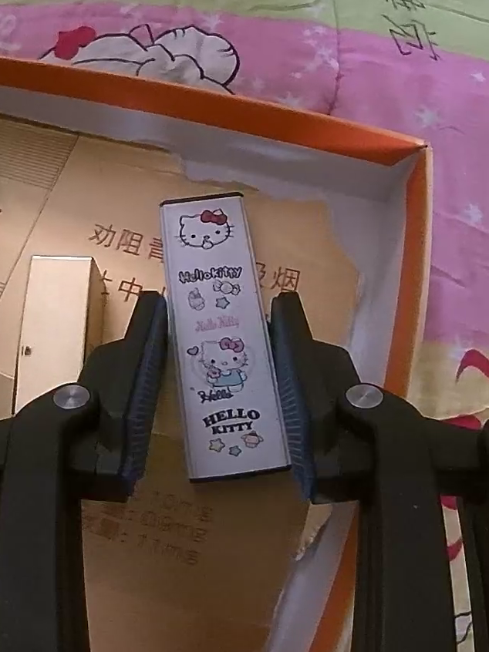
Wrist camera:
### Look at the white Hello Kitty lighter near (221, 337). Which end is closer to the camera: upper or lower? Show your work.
Ends: upper (204, 195); lower (239, 477)
Axis, lower to upper (right, down, forward): (-0.14, -0.96, 0.26)
Result: the lower end

